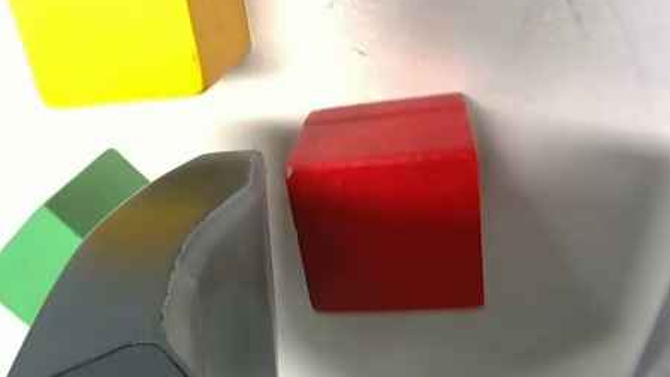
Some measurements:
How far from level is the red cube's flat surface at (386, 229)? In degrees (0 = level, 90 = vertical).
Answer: 5 deg
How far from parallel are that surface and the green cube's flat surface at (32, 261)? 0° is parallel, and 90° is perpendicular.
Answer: 4 deg
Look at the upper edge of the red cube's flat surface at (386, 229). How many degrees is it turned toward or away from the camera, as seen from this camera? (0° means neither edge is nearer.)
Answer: 25 deg toward
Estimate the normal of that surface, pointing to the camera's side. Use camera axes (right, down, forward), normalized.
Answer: [-0.09, 0.36, -0.93]
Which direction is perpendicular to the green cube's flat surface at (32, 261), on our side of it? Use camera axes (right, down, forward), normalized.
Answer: [-0.12, 0.41, -0.90]
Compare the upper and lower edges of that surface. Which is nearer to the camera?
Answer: upper
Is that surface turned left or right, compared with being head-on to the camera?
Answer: left
